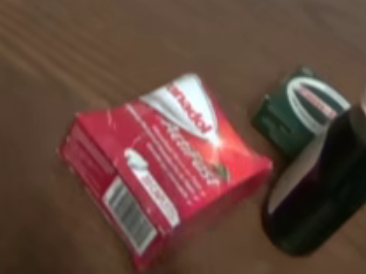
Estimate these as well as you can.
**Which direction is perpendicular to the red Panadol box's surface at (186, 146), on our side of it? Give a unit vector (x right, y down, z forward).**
x=0.44, y=-0.58, z=-0.68

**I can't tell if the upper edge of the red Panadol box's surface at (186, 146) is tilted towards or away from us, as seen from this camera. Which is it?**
Away from us

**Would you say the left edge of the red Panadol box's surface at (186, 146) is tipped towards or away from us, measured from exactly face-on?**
Towards us

